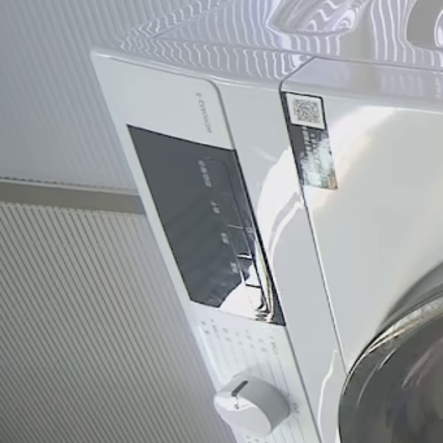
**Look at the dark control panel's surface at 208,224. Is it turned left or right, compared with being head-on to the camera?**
left

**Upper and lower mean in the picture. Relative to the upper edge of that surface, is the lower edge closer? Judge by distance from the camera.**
no

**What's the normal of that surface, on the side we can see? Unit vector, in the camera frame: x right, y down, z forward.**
(-0.63, 0.53, -0.56)

